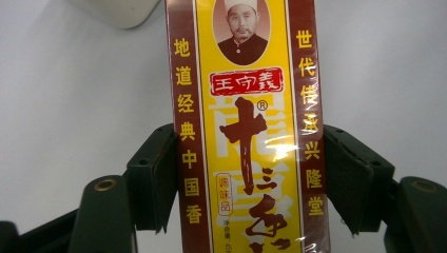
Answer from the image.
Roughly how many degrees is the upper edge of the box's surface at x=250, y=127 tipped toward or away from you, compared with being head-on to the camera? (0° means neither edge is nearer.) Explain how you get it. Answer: Normal (right, down, forward): (0.00, 0.01, -1.00)
Result: toward by 1 deg
